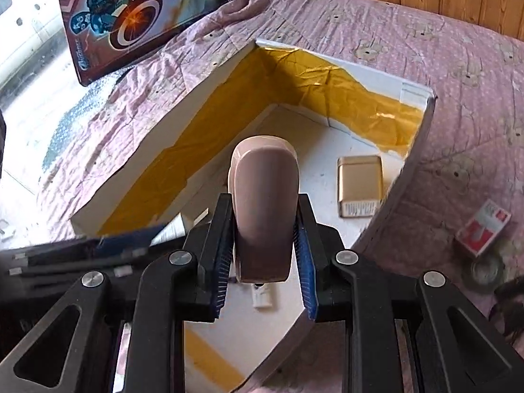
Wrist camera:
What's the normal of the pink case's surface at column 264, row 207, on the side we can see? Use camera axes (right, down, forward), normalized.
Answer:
[0.00, 0.38, -0.92]
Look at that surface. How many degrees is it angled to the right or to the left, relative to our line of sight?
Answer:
0°.
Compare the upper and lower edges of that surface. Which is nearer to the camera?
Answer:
The upper edge.
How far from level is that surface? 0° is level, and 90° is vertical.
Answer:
51°.
